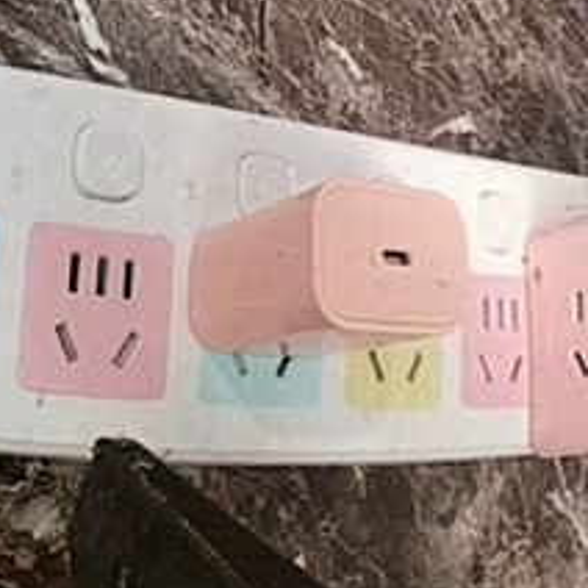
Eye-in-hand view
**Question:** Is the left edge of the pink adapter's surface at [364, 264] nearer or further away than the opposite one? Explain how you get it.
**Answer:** Normal (right, down, forward): x=0.63, y=-0.14, z=-0.77
Result: nearer

